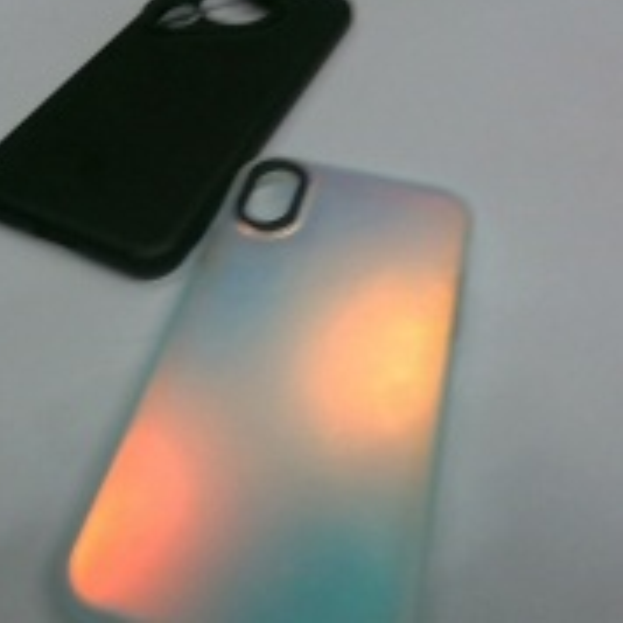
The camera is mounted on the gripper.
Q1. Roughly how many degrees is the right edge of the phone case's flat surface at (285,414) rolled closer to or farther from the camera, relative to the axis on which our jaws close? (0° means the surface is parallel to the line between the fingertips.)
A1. Farther by 1 deg.

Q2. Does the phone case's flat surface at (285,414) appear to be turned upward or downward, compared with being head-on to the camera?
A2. Up.

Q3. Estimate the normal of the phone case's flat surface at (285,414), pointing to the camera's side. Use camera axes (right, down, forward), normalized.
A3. x=0.07, y=-0.59, z=-0.81

